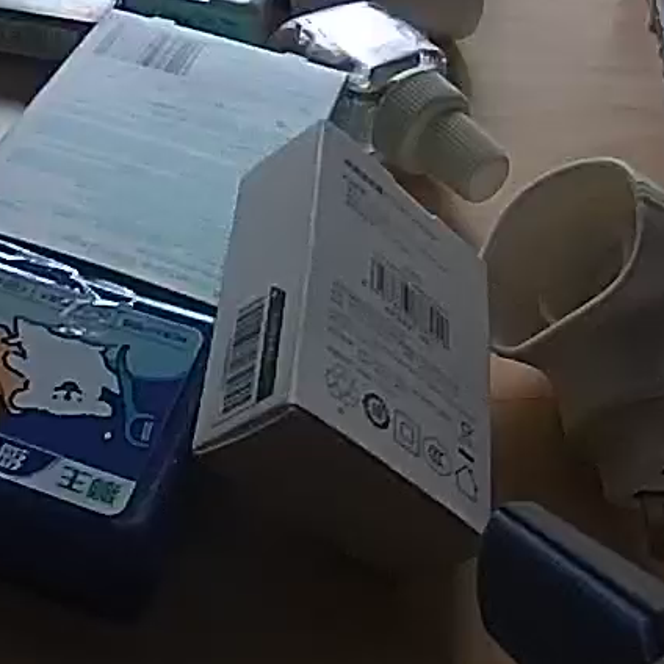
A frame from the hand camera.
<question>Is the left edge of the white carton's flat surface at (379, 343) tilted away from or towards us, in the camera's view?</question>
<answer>towards us</answer>
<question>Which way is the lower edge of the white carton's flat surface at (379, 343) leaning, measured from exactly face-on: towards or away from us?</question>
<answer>towards us</answer>
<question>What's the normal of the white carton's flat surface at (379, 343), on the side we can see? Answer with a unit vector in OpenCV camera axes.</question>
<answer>(0.73, -0.42, -0.55)</answer>
